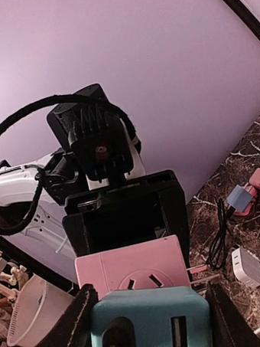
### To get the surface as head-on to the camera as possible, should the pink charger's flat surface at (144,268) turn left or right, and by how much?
Turn it right by 1°.

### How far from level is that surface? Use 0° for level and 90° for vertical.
58°.

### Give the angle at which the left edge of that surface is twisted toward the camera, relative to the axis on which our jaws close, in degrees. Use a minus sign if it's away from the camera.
1

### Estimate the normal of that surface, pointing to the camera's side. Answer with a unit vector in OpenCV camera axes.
(-0.07, -0.40, -0.91)

